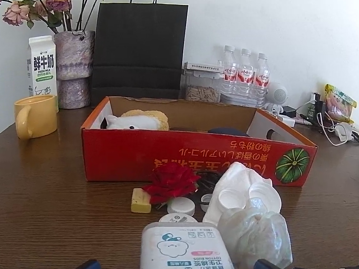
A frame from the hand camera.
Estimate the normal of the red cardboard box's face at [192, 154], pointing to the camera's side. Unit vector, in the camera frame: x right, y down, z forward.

x=0.14, y=0.37, z=-0.92

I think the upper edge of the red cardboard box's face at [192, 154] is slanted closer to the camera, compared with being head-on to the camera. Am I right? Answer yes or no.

yes

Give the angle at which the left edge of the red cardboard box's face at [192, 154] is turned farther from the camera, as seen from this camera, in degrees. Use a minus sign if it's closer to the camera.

-12

